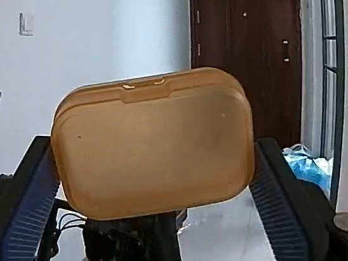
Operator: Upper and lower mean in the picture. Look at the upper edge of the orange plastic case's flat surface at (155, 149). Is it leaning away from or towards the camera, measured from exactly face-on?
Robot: towards
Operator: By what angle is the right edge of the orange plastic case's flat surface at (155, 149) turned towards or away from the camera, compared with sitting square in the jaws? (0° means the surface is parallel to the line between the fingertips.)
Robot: 1 deg away
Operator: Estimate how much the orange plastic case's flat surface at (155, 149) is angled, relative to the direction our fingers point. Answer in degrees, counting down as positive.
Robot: -7
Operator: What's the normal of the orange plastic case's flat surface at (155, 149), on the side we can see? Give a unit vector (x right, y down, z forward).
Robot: x=0.08, y=0.35, z=-0.93
